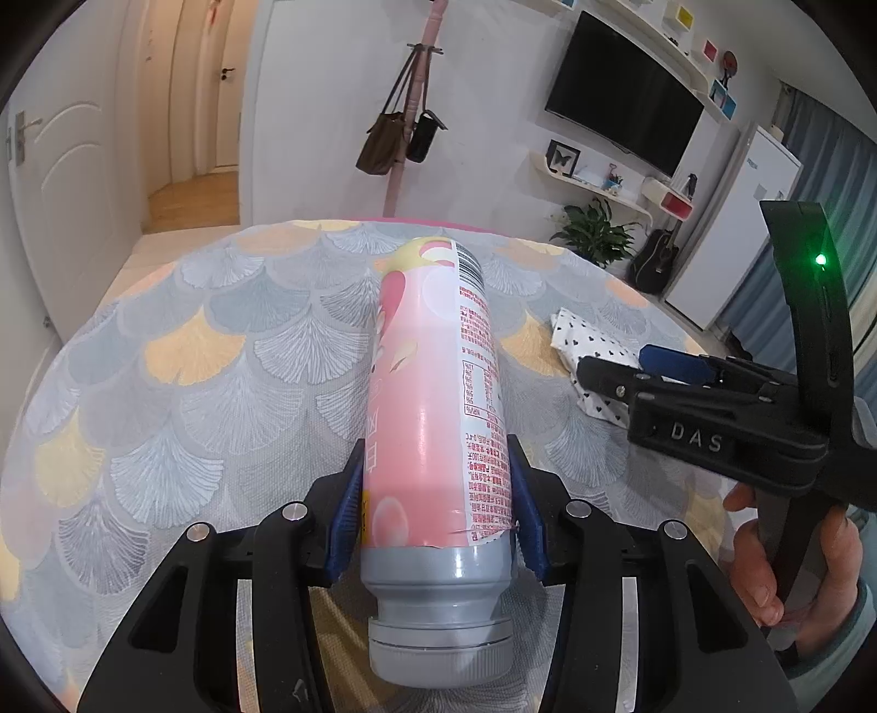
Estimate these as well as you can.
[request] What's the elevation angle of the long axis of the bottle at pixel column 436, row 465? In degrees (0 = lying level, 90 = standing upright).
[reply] 6 deg
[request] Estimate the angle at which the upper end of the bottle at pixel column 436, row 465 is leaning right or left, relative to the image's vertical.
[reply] 3 deg left
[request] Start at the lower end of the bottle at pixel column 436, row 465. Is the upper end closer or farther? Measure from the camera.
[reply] farther
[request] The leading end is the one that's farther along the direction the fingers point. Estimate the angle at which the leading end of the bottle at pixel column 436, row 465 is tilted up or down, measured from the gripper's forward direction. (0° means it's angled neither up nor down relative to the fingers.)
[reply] 41 deg up
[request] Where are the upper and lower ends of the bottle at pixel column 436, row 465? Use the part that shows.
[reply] column 425, row 237 and column 450, row 687
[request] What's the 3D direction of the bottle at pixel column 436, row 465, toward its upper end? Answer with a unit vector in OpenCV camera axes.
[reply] x=-0.05, y=-0.82, z=0.57
